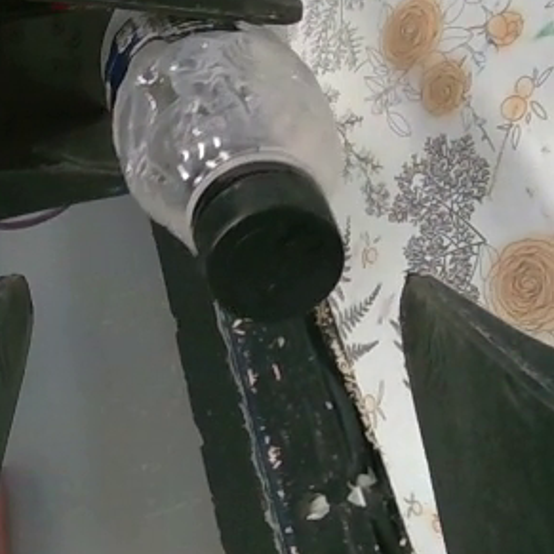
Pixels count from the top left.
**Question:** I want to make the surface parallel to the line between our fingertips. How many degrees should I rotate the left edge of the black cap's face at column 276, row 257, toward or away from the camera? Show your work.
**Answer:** Normal (right, down, forward): [0.12, 0.52, -0.85]
Line between the fingertips: [1.00, 0.00, 0.07]
Result: turn it 3 deg away from the camera

